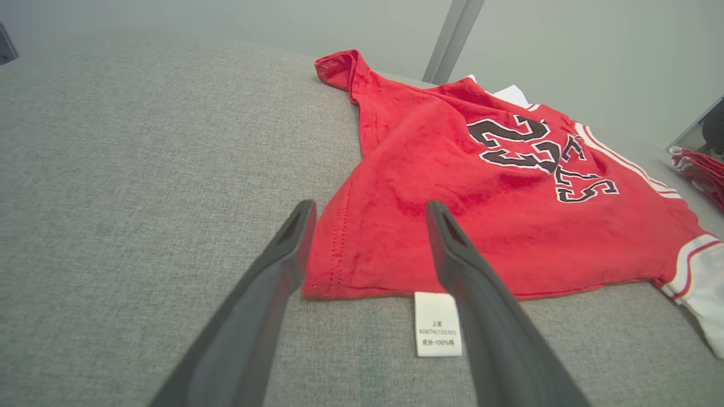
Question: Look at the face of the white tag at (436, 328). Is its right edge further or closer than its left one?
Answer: further

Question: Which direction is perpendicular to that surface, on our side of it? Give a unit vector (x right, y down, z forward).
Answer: [0.24, -0.48, -0.85]

